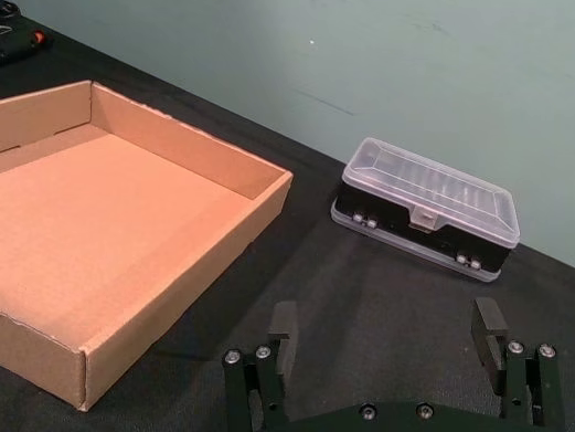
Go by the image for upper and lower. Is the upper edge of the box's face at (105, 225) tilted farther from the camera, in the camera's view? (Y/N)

Y

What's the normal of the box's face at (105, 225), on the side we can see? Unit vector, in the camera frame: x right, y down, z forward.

x=0.23, y=-0.79, z=-0.57

